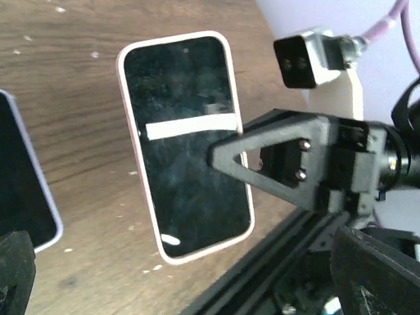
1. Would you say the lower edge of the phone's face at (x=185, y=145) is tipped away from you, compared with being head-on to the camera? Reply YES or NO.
YES
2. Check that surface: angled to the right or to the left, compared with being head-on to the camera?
right
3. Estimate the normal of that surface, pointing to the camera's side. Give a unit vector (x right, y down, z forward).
(0.43, 0.17, -0.89)
